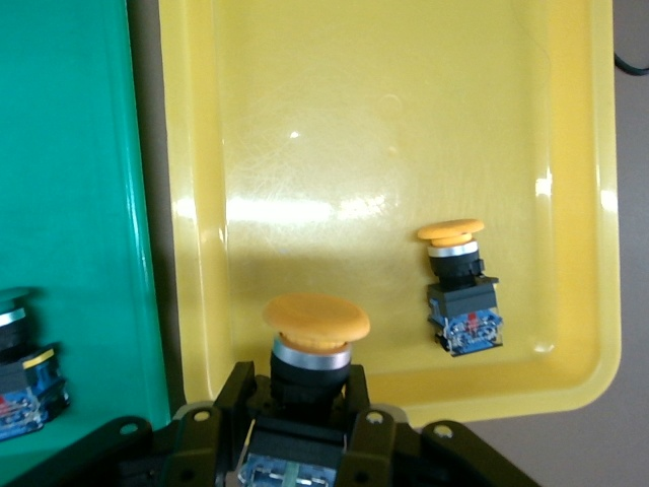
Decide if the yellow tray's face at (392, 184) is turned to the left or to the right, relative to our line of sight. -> to the right
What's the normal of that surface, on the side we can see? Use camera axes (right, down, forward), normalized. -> [0.10, 0.02, -0.99]
